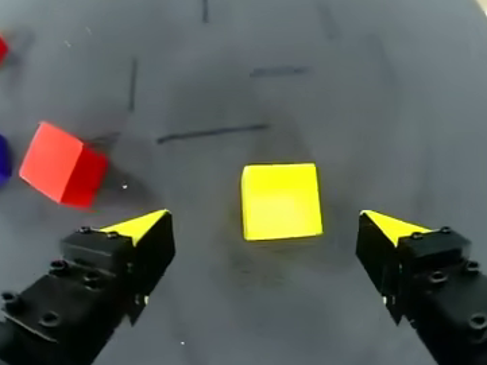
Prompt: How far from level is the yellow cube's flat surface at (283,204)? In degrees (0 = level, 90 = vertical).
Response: 4 degrees.

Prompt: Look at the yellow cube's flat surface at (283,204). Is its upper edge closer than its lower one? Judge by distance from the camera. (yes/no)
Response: No.

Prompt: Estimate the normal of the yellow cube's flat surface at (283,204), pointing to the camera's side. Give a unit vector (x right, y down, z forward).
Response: x=0.02, y=-0.24, z=-0.97

